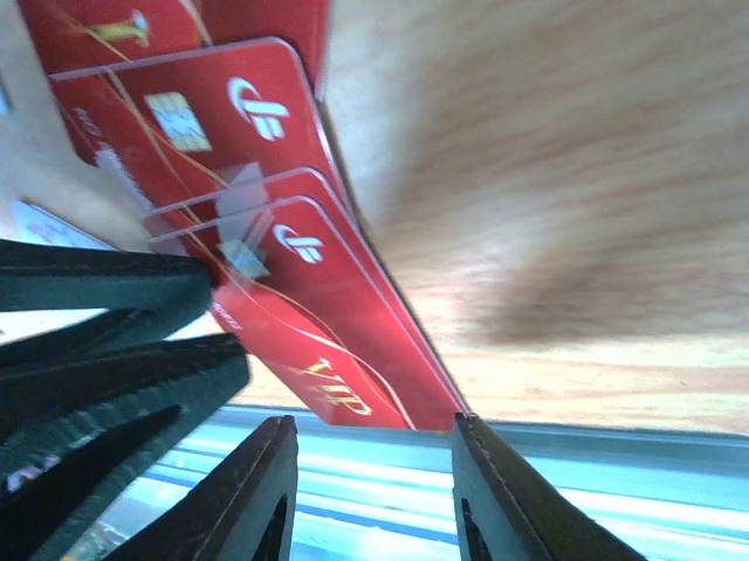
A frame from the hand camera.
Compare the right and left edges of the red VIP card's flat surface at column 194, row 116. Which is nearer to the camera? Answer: right
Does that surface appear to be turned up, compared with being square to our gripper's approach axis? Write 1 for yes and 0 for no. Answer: 0
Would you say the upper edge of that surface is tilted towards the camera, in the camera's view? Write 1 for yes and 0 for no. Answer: 1
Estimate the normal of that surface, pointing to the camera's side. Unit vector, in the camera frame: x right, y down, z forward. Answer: [-0.30, 0.70, -0.64]
